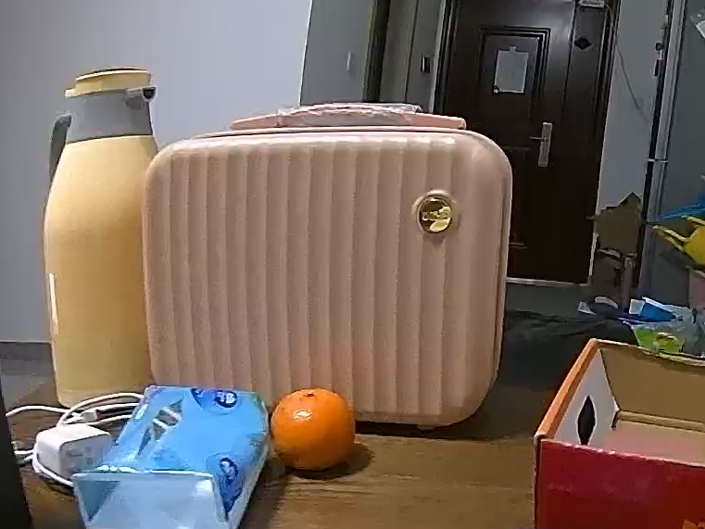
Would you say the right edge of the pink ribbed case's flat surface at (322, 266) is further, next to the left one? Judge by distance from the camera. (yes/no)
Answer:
No.
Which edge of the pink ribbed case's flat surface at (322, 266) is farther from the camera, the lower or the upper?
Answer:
The lower edge.
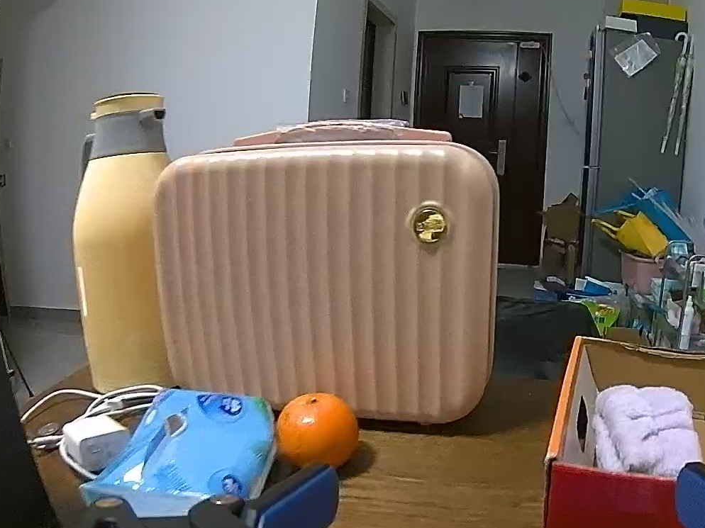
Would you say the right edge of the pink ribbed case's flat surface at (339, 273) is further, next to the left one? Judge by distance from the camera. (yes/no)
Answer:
No.
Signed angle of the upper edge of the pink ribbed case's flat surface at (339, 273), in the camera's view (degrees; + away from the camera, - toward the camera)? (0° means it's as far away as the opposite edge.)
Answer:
-13
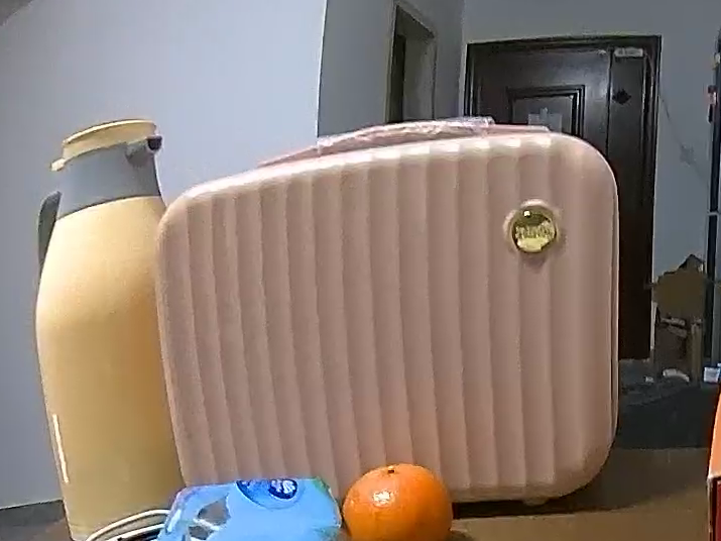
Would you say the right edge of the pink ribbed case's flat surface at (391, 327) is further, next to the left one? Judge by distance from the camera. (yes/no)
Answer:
No.
